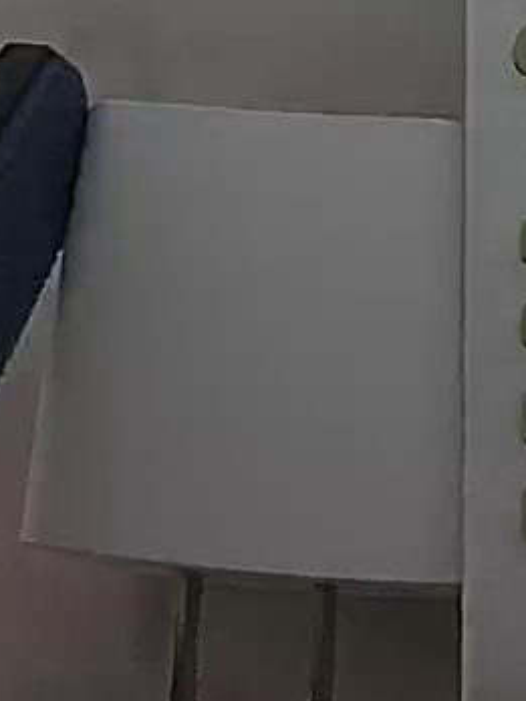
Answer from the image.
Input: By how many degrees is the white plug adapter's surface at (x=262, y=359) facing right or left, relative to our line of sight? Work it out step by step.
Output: Normal (right, down, forward): x=-0.21, y=-0.21, z=-0.96
Result: 12° left
